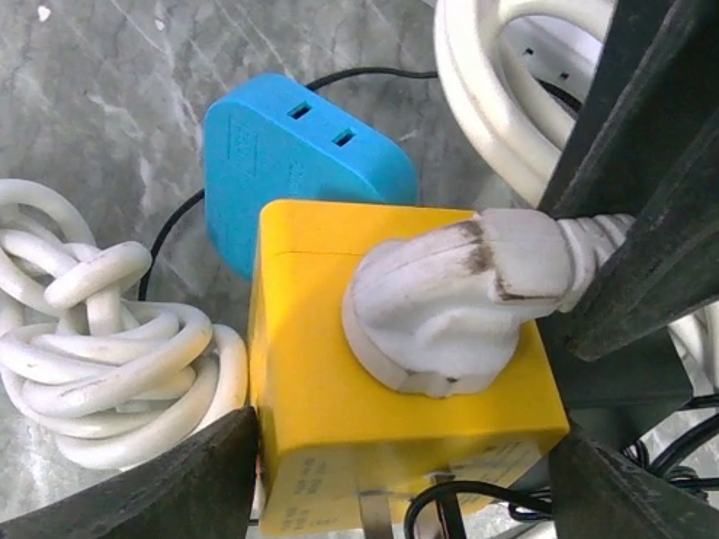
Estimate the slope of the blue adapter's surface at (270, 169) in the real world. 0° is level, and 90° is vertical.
47 degrees
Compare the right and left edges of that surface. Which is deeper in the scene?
left
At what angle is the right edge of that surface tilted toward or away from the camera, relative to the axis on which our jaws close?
26 degrees toward
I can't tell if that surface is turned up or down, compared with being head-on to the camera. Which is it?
down
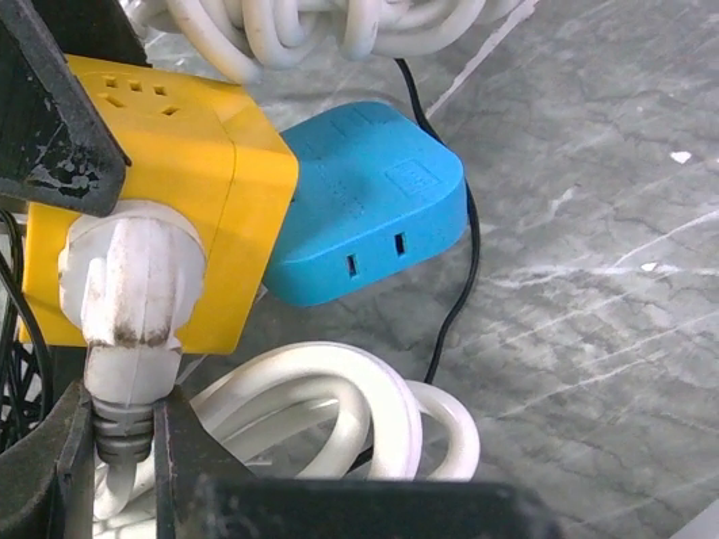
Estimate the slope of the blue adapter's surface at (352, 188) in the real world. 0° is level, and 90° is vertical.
19 degrees
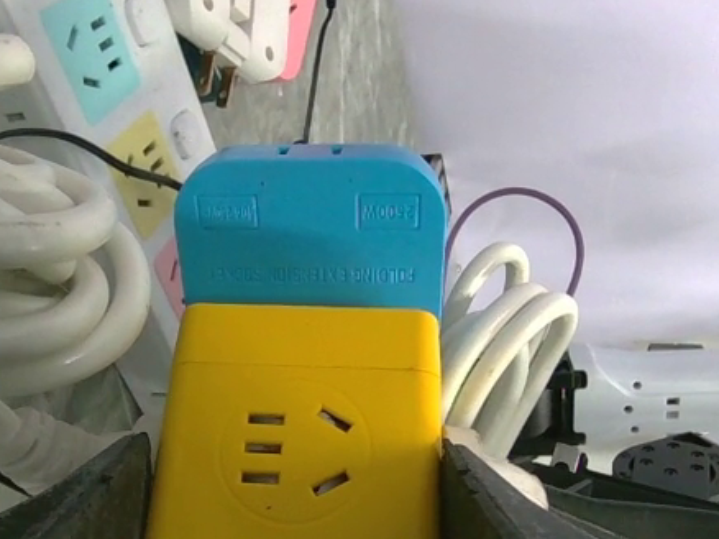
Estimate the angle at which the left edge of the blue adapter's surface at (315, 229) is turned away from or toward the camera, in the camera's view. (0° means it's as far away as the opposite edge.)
5 degrees away
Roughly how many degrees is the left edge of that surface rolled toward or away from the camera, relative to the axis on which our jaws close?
3 degrees away
